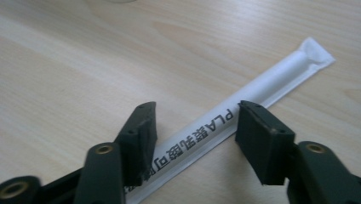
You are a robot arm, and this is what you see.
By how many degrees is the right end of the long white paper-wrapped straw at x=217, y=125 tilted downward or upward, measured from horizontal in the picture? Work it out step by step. Ends: right x=319, y=44; left x=124, y=198
Result: 38° up.
